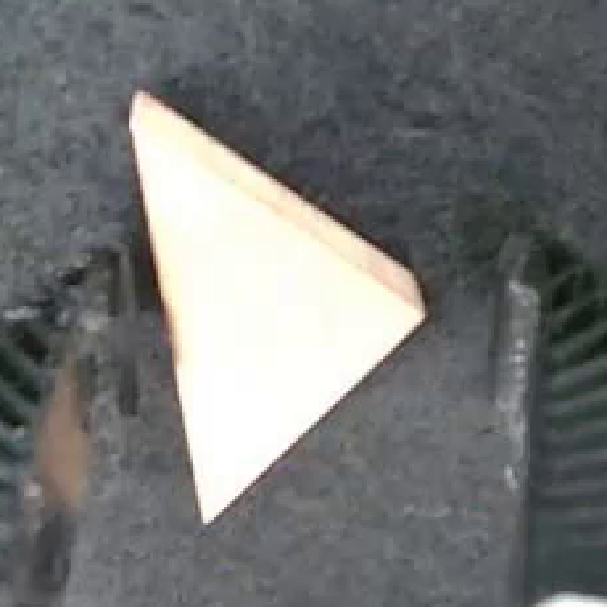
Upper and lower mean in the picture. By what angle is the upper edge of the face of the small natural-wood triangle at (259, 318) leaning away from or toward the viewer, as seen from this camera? Toward the viewer by 33 degrees
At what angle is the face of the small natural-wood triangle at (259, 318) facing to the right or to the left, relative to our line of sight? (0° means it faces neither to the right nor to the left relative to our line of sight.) To the right by 1 degree
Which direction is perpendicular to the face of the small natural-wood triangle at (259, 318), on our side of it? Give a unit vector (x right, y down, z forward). x=0.04, y=0.54, z=-0.84
